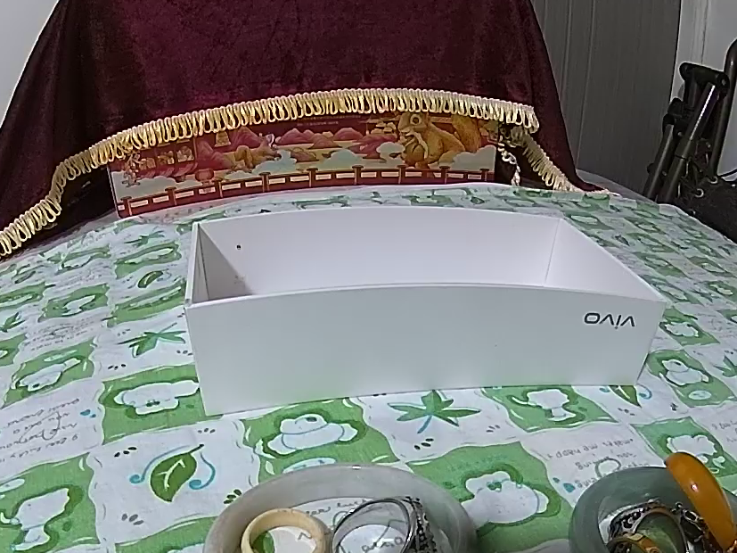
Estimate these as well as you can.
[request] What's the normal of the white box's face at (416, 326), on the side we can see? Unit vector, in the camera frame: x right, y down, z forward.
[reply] [0.23, 0.37, -0.90]
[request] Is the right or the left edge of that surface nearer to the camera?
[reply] Left.
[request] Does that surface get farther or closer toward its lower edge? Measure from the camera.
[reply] Farther.
